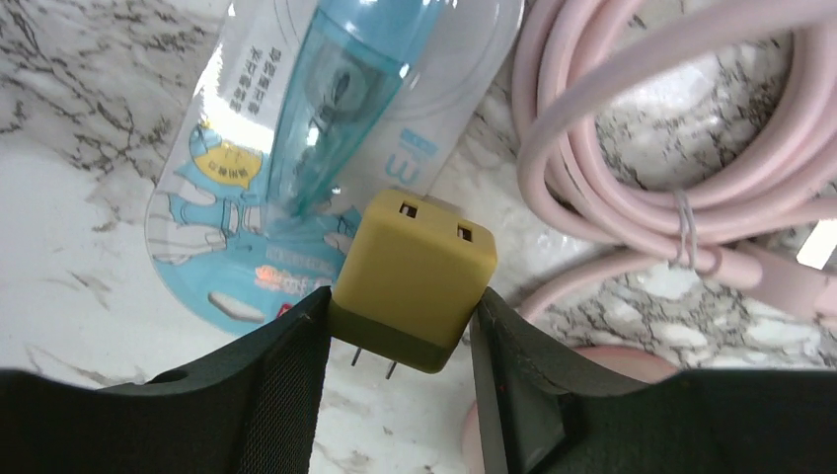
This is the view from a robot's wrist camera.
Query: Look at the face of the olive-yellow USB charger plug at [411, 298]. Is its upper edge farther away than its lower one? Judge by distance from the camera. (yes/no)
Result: no
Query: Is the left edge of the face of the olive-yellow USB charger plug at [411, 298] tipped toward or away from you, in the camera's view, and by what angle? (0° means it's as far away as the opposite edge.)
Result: away by 2 deg
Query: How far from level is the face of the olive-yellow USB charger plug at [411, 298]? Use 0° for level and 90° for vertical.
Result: 6 deg
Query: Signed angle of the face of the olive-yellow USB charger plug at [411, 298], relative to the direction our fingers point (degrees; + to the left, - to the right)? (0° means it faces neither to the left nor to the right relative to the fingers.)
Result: 1
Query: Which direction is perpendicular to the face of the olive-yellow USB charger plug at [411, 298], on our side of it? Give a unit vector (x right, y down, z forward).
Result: x=-0.01, y=0.35, z=-0.94
